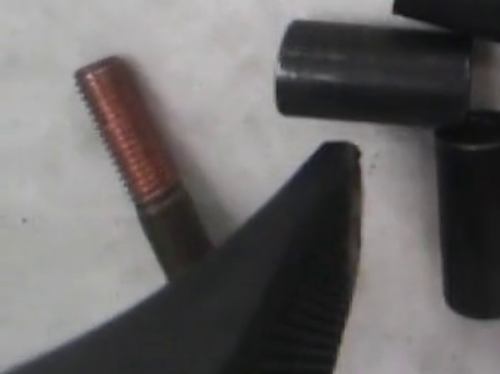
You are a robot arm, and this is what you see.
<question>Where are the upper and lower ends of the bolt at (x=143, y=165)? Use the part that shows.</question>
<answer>(x=96, y=62) and (x=190, y=268)</answer>
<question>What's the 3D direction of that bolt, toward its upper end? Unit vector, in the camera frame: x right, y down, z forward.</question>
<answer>x=-0.43, y=-0.89, z=-0.14</answer>
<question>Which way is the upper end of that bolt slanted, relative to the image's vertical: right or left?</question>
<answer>left</answer>
